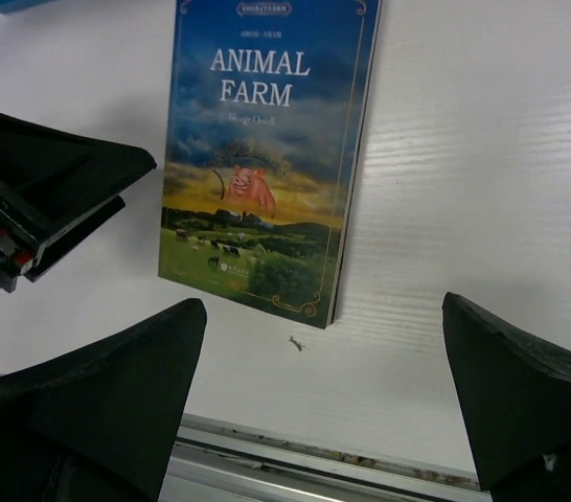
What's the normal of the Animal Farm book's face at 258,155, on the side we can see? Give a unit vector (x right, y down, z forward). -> x=-0.48, y=0.10, z=-0.87
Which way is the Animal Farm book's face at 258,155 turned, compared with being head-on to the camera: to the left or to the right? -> left
